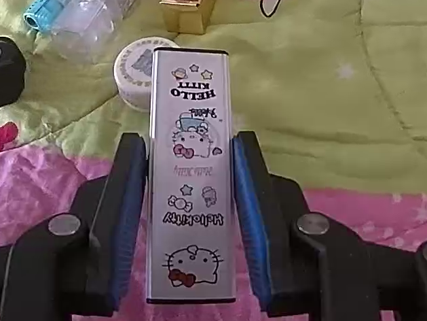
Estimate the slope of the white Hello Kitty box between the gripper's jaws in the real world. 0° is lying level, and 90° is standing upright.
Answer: 11°
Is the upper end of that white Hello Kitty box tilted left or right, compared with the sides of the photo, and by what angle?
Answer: 1° left
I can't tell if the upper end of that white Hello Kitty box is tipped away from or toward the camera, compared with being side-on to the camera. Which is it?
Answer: Away
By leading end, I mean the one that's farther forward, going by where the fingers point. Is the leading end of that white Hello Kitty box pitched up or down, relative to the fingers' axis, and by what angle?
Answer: 43° up
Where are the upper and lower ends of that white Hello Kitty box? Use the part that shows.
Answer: (x=188, y=45) and (x=191, y=305)
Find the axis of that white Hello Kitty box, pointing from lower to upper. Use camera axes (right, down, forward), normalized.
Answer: [-0.04, -0.96, 0.26]
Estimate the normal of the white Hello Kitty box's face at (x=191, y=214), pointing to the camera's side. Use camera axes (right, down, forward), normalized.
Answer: [0.08, -0.28, -0.96]
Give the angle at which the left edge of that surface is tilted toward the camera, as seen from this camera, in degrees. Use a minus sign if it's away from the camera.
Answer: 2
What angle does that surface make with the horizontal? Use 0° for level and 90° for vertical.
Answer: 13°
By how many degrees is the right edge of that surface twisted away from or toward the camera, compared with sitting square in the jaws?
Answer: 2° away
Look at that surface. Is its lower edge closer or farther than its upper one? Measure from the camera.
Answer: Closer
